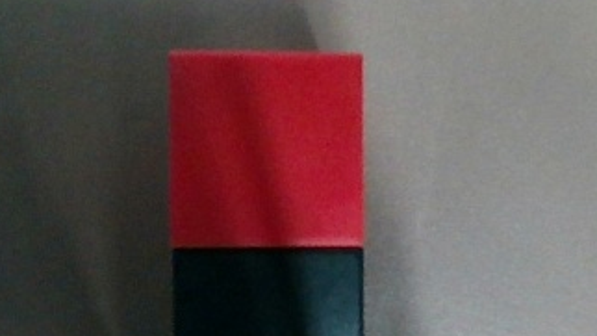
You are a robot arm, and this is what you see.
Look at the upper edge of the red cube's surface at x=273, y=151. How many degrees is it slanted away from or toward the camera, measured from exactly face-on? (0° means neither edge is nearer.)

7 degrees away

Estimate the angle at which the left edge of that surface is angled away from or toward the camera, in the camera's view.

2 degrees toward

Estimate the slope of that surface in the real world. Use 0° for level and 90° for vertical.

1 degree

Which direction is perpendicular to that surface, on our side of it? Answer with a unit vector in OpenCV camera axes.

(0.07, -0.10, -0.99)

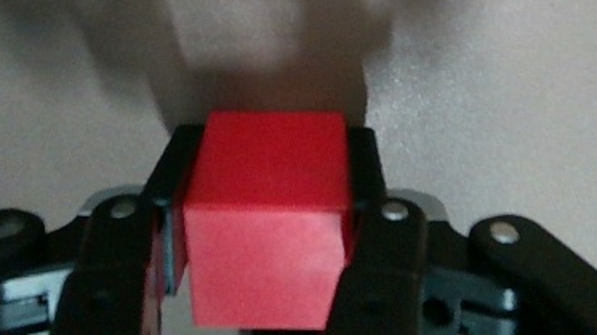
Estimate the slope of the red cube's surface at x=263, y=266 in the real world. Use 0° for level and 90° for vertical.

8 degrees

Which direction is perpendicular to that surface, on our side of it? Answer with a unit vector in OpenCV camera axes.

(0.01, 0.57, -0.82)

